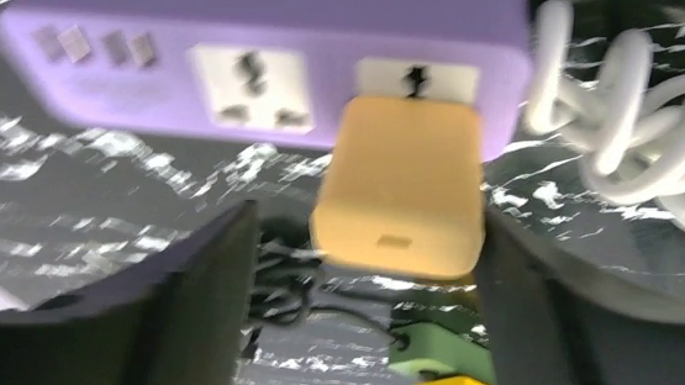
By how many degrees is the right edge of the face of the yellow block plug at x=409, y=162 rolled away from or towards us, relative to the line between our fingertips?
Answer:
away from us by 1 degree
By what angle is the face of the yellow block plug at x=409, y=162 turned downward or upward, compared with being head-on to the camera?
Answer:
upward by 37 degrees
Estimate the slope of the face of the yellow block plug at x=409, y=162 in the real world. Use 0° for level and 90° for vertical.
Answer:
89 degrees
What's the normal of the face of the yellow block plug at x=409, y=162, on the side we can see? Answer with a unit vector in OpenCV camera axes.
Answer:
x=-0.03, y=-0.55, z=-0.84
